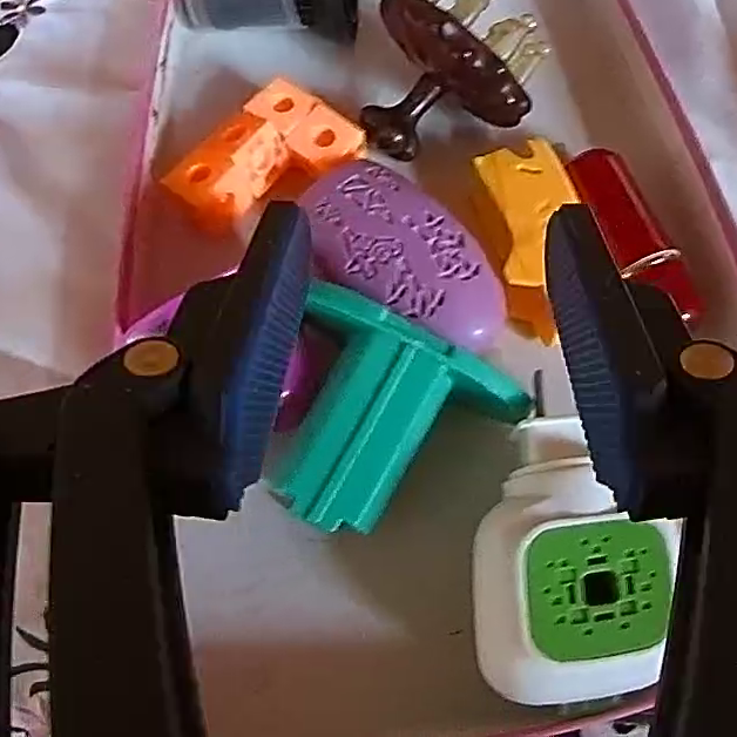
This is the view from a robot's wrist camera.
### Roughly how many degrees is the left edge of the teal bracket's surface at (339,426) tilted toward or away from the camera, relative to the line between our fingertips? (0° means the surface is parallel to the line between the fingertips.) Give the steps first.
Normal (right, down, forward): x=0.05, y=-0.20, z=-0.98
Line between the fingertips: x=1.00, y=0.02, z=-0.06
Result: 6° toward

